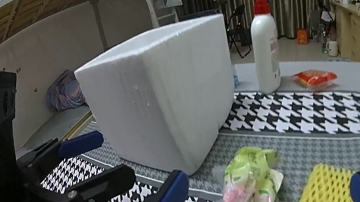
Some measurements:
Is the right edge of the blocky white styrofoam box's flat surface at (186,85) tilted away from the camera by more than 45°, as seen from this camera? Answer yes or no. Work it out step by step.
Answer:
Normal (right, down, forward): x=0.79, y=0.02, z=-0.61
Result: yes
